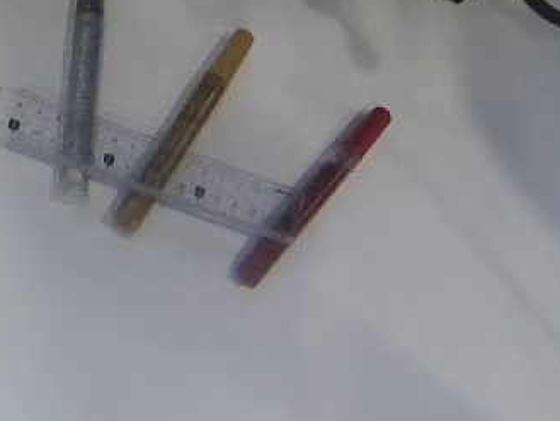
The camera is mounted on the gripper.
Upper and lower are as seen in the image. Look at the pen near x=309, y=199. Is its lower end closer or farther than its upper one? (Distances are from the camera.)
Closer
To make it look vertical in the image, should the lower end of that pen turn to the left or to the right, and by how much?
Turn it 39° to the right
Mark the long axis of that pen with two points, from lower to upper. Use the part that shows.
x=241, y=283 and x=384, y=108
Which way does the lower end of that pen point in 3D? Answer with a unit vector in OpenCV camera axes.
x=-0.53, y=0.66, z=-0.53
